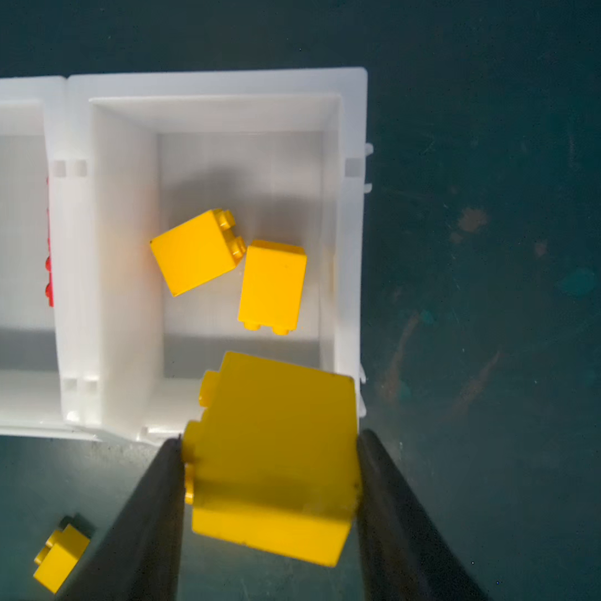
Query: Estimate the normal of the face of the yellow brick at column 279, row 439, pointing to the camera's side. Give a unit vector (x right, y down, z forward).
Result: (0.11, -0.63, -0.77)
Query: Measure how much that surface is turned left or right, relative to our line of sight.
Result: Right by 4°.
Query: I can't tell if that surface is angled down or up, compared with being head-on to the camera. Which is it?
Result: Up.
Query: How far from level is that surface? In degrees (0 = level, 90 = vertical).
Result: 53°.
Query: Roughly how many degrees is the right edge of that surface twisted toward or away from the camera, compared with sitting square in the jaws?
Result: Away by 1°.
